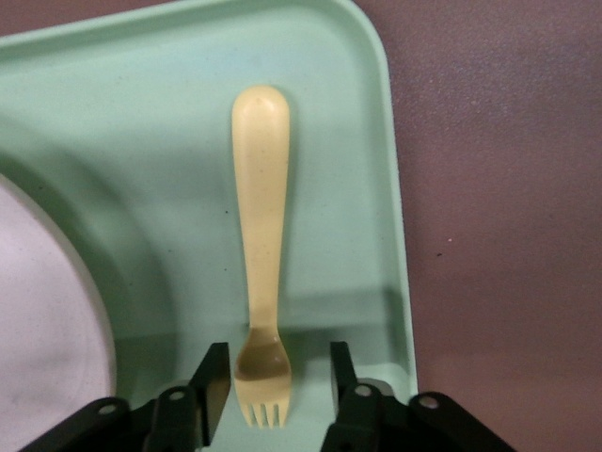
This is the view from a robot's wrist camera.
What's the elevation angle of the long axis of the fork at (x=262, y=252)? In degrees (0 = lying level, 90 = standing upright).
2°
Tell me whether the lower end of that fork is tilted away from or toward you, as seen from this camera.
away from me
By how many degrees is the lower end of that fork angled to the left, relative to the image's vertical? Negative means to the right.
-1
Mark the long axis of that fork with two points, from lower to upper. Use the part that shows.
(x=266, y=427) and (x=260, y=85)
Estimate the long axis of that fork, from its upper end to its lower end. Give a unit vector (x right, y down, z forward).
x=-0.01, y=0.97, z=0.23
